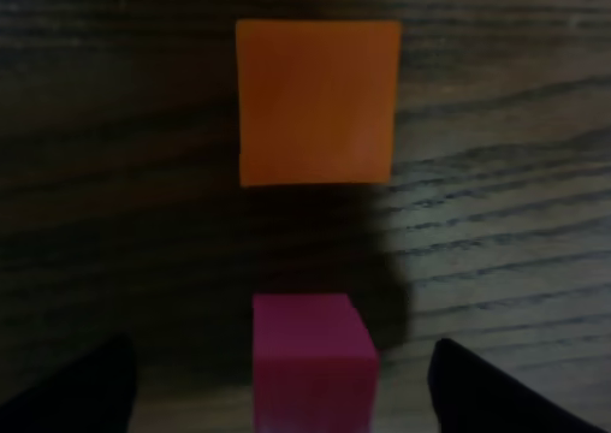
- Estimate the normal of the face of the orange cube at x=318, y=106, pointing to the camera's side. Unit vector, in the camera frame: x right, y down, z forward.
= [0.13, 0.29, -0.95]
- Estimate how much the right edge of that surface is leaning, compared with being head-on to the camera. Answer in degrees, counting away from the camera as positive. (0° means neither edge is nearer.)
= 10
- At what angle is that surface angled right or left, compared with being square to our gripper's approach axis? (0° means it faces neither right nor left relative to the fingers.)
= 8° right
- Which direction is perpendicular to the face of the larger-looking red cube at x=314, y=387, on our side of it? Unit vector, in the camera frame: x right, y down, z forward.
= [0.09, 0.27, -0.96]
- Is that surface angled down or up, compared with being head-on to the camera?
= down
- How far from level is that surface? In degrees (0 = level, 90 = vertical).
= 3°
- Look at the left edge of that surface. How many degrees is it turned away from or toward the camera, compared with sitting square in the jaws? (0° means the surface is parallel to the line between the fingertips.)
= 5° toward
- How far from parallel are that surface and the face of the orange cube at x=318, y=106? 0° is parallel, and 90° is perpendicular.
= 3°
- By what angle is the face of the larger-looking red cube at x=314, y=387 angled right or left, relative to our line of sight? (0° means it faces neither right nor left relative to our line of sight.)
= 7° right
